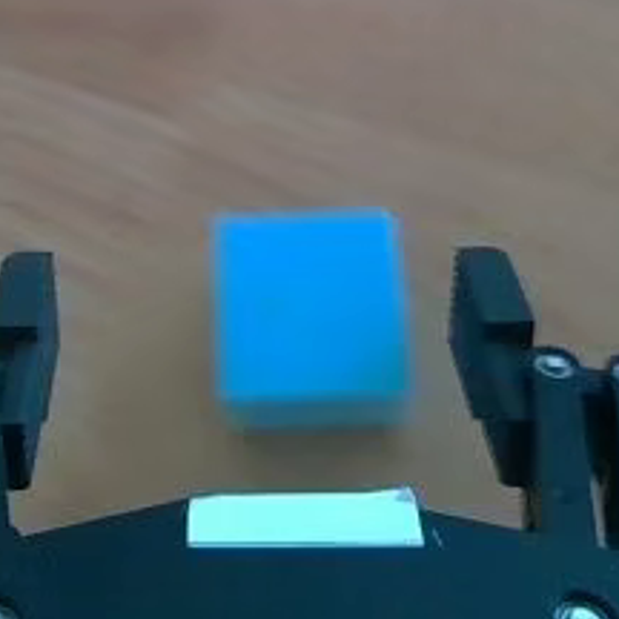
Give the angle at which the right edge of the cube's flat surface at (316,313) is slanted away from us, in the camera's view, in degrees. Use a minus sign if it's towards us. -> 0
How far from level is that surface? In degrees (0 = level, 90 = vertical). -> 3 degrees.
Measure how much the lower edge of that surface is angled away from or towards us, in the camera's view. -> Towards by 11 degrees.
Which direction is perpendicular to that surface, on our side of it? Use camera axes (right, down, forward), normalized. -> [0.00, -0.20, -0.98]
